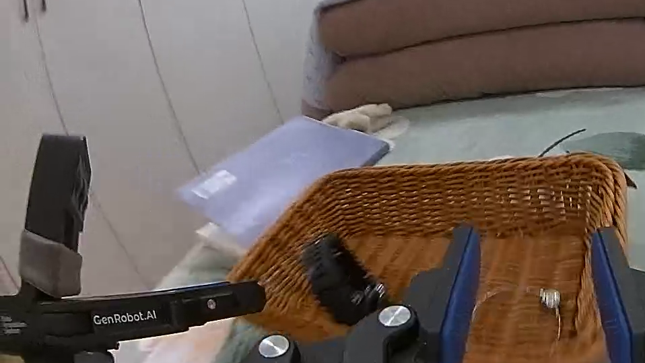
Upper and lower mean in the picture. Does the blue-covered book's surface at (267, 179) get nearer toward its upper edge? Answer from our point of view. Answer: Nope
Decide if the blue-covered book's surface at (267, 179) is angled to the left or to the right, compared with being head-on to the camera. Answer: To the left
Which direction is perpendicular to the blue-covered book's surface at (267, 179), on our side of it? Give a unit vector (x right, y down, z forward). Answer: x=-0.14, y=-0.82, z=-0.56
